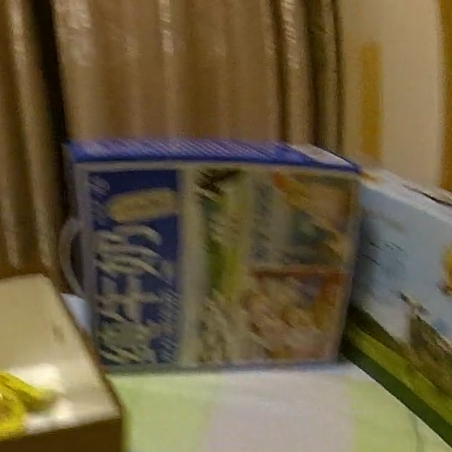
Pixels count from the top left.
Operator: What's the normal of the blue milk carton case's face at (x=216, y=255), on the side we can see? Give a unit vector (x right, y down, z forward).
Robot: [0.29, 0.31, -0.91]
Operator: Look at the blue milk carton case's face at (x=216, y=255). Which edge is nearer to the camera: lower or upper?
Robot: upper
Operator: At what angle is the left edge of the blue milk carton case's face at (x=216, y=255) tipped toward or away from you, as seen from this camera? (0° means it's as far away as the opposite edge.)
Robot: toward by 17 degrees
